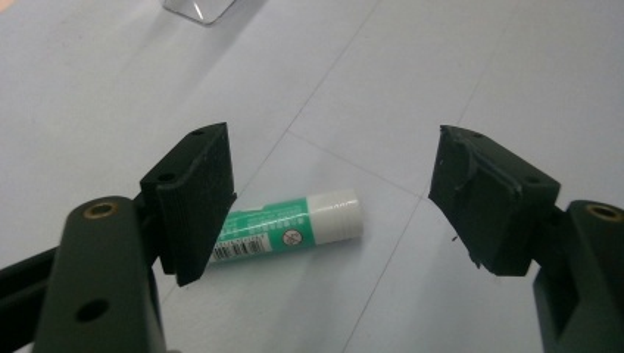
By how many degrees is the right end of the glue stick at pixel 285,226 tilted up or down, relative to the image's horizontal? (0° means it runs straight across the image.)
Up by 12 degrees
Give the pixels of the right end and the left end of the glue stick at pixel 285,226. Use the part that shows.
360,210 and 208,243
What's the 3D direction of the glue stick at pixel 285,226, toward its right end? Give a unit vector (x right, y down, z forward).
x=0.98, y=-0.21, z=0.02
